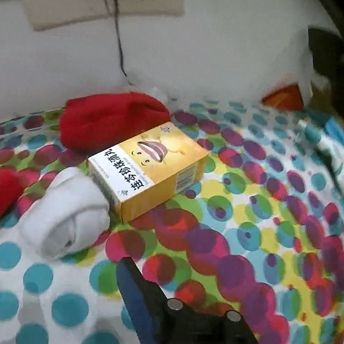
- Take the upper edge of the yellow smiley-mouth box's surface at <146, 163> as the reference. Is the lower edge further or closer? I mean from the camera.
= closer
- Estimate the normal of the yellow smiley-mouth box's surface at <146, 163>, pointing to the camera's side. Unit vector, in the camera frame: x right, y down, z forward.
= [0.13, -0.67, -0.73]
